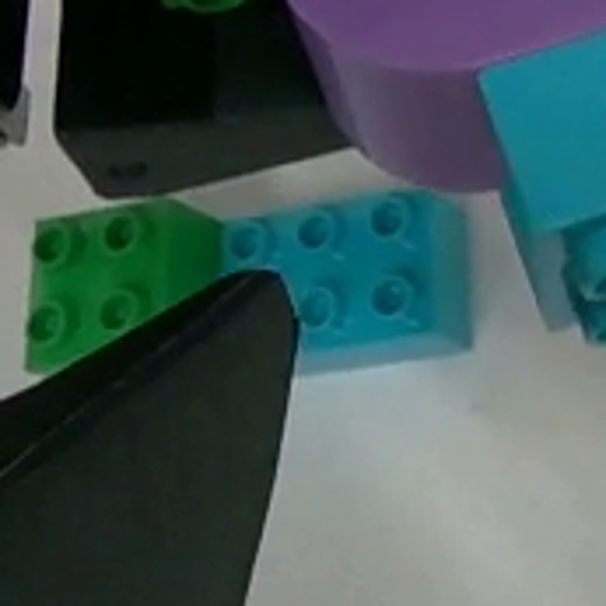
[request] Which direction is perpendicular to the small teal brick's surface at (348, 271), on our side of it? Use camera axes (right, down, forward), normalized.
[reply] [-0.46, -0.26, -0.85]
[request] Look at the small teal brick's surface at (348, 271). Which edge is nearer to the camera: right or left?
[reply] right
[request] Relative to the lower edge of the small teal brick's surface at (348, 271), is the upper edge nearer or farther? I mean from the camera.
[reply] farther
